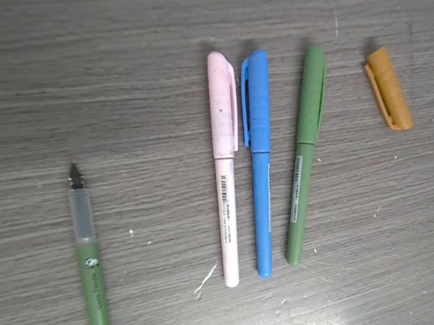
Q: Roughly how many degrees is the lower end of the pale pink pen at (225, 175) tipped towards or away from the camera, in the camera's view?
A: away from the camera by 2°
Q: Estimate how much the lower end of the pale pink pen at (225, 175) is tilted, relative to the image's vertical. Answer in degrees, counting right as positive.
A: 2
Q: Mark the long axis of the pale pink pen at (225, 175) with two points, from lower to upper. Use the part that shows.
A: (230, 287) and (221, 52)
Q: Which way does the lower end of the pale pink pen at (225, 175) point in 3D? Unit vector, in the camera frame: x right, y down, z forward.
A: (0.04, 1.00, -0.01)
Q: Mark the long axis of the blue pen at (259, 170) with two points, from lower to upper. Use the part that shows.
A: (266, 278) and (253, 50)
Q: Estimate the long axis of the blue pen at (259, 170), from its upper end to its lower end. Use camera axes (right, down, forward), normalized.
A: (0.08, 1.00, -0.03)
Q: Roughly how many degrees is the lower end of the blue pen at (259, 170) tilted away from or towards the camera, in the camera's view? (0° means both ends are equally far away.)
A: 0°
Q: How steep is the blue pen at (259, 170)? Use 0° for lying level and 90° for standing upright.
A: 1°
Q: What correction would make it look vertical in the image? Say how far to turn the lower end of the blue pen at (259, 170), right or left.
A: turn it left by 3°
